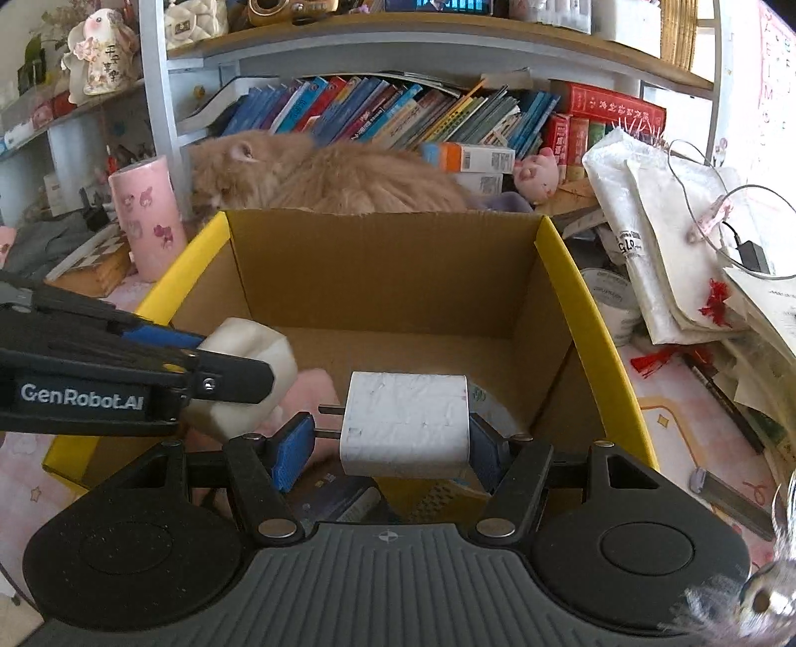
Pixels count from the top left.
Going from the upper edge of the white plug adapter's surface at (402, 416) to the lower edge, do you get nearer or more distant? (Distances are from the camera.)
Nearer.
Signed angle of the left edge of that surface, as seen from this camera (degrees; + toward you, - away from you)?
-2
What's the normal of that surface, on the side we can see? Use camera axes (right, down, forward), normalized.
[-0.04, -0.68, -0.73]
